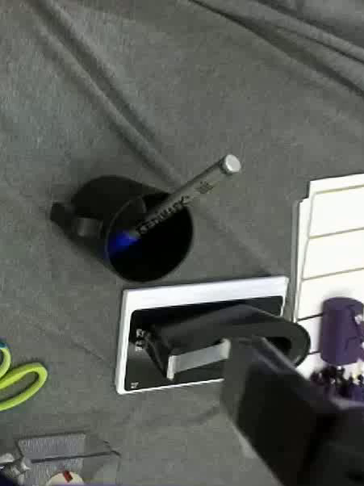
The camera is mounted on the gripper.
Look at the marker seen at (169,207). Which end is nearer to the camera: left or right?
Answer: right
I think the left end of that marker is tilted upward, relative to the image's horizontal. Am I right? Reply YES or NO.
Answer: NO
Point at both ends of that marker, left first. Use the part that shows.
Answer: (108,253) and (237,157)
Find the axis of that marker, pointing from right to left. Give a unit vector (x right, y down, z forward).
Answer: (-0.62, 0.42, 0.67)
